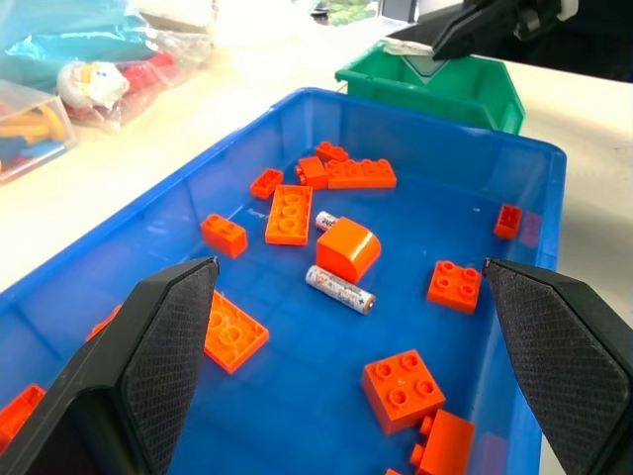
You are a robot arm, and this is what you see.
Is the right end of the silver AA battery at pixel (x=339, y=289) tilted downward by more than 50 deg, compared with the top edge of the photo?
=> no
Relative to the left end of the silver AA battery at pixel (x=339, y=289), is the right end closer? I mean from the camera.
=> yes
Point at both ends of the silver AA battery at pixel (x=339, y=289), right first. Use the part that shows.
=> (x=372, y=306) and (x=307, y=272)
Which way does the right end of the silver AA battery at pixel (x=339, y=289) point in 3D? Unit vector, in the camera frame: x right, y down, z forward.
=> [0.83, 0.39, -0.39]
